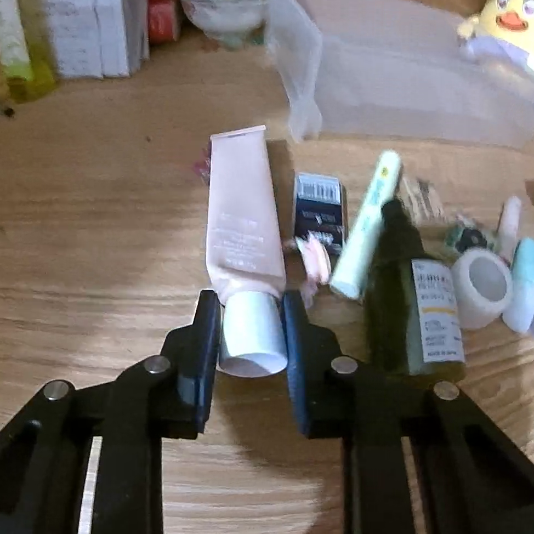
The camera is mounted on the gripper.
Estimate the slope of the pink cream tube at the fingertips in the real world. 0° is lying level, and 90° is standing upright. 11 degrees
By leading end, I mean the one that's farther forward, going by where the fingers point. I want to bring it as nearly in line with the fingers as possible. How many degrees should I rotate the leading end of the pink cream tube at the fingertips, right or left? turn it 5 degrees right
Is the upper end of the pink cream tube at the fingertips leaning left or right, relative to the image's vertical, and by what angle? 6 degrees left
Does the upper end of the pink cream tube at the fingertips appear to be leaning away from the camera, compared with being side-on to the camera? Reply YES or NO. YES
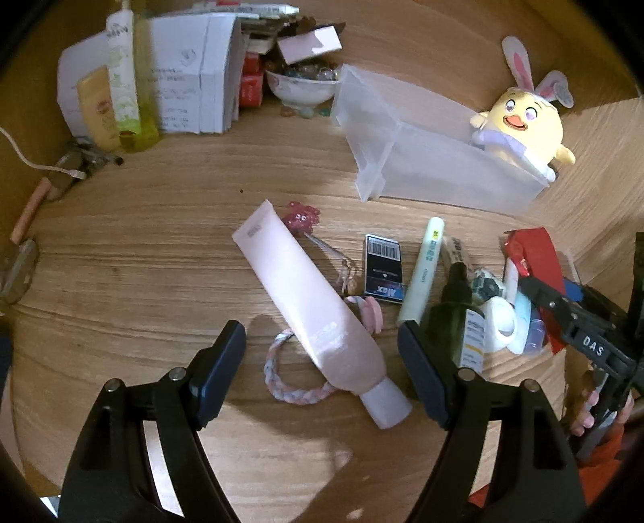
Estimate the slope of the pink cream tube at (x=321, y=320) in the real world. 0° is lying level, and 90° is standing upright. 1 degree
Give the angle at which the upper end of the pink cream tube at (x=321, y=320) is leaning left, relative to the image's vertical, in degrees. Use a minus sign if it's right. 37
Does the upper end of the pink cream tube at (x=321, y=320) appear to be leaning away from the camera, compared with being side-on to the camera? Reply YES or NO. YES
